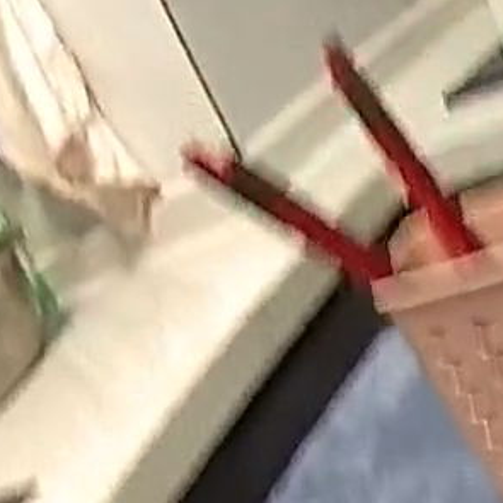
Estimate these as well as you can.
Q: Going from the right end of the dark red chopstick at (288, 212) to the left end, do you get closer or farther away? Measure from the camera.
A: Closer
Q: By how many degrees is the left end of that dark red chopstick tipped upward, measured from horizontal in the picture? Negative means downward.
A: 34
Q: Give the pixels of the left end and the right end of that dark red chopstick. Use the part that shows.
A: (189, 144) and (388, 279)
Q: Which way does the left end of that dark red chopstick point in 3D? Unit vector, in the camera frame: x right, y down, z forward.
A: (-0.81, -0.51, -0.30)
